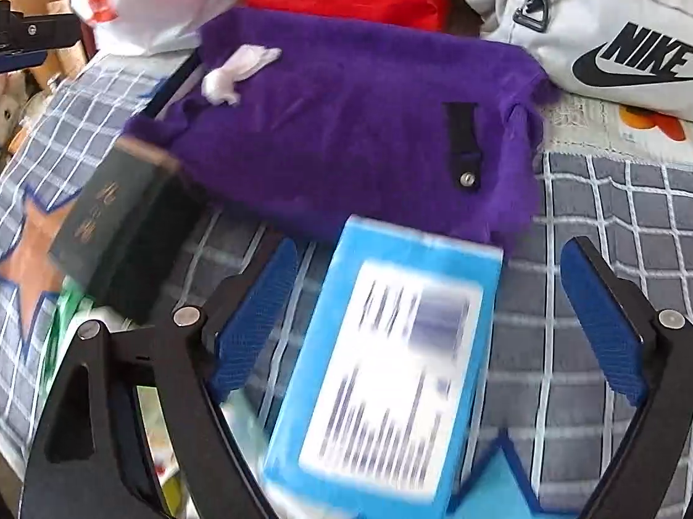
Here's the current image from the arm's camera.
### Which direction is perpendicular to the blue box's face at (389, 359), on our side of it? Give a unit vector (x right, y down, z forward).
x=-0.15, y=-0.35, z=-0.93

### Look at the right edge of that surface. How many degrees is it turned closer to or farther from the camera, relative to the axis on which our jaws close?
2 deg farther

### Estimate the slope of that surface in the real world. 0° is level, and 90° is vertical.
1 deg

